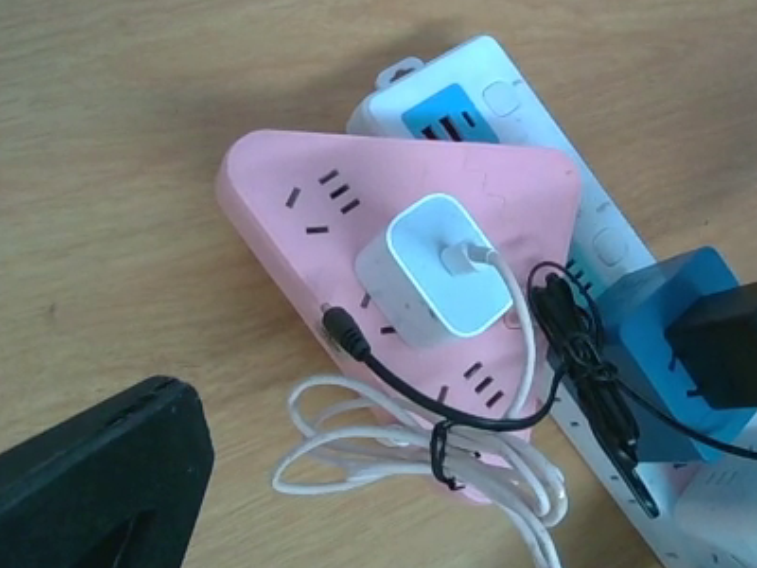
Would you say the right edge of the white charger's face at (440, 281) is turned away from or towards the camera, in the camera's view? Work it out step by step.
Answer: Normal (right, down, forward): x=0.22, y=-0.14, z=-0.96
Result: Away from the camera.
